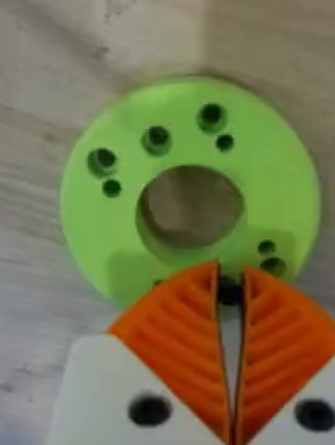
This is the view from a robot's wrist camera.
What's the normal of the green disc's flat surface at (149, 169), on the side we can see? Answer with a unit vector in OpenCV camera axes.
(-0.03, 0.34, -0.94)
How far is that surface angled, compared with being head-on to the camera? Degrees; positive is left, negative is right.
4
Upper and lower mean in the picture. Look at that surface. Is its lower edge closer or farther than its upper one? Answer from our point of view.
farther
